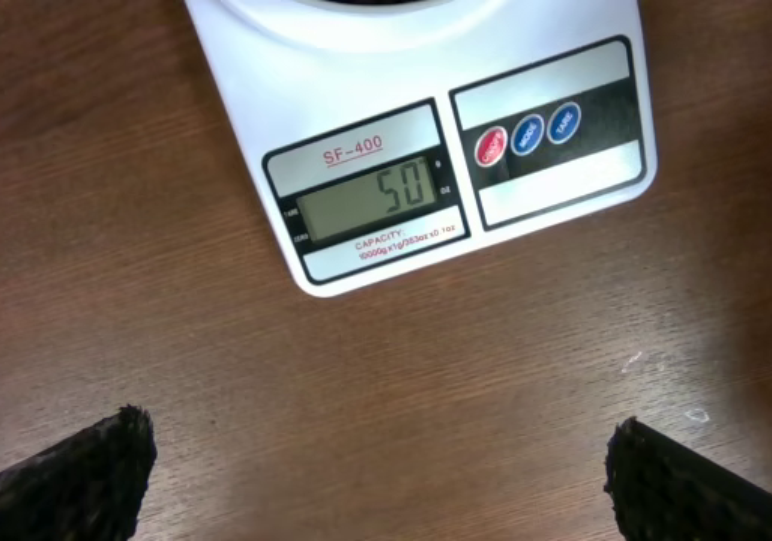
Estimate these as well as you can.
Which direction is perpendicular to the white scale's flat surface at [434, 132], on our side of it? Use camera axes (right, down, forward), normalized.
(0.05, 0.32, -0.95)

